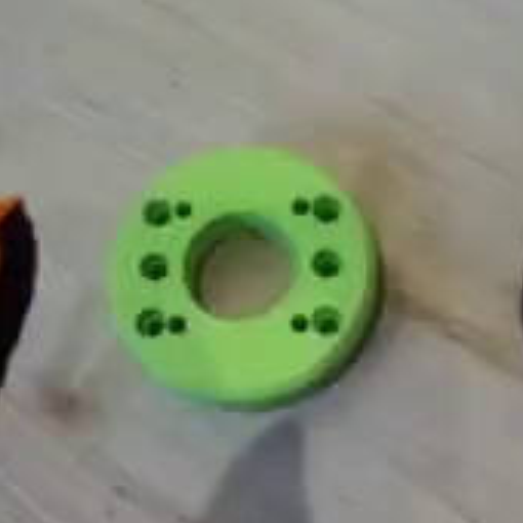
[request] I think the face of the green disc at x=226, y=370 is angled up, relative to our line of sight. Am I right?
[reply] yes
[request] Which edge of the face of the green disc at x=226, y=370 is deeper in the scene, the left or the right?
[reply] the left edge
